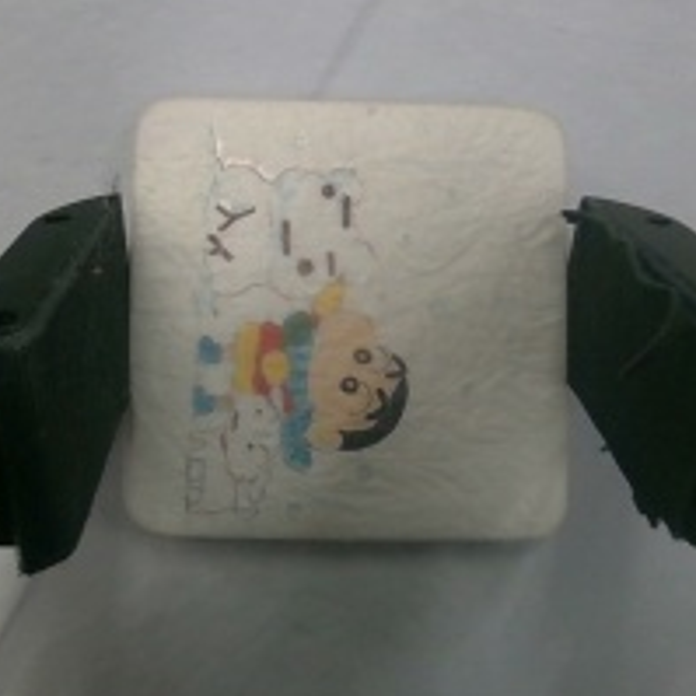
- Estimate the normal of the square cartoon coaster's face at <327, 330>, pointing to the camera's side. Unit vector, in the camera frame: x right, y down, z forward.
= [0.09, 0.05, -0.99]
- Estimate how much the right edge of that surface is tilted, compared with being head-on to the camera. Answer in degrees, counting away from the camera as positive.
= 3
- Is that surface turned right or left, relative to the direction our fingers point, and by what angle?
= Right by 1°.
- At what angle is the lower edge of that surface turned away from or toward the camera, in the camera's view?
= Away by 2°.
